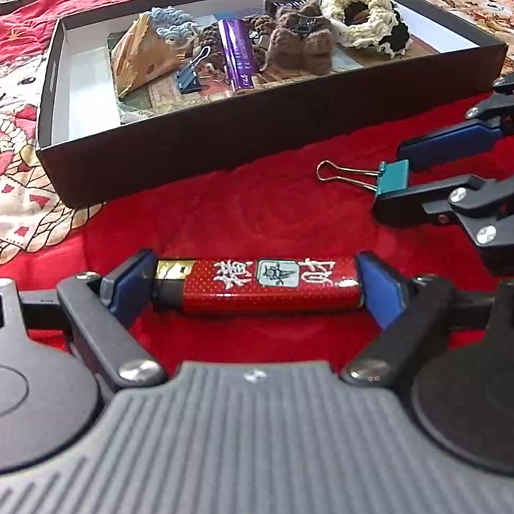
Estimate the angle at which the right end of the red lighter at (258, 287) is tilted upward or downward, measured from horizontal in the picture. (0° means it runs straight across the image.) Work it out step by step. Ends: right (362, 285); left (153, 282)
Result: 1 degree downward
